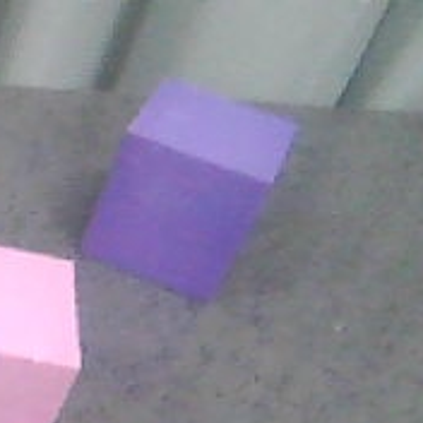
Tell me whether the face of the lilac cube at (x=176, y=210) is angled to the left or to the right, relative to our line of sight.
left
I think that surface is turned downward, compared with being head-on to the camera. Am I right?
yes
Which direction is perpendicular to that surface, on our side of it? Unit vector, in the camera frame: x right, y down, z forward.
x=-0.20, y=0.41, z=-0.89
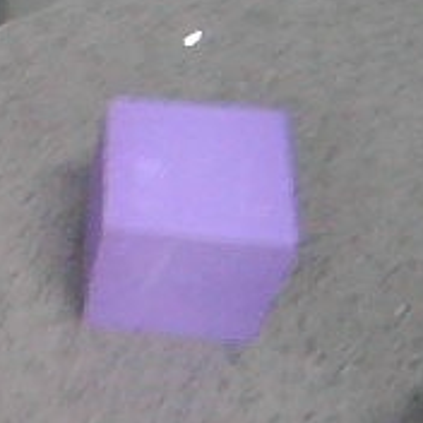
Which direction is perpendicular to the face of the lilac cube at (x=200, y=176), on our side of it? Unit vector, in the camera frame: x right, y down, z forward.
x=0.22, y=-0.62, z=-0.75
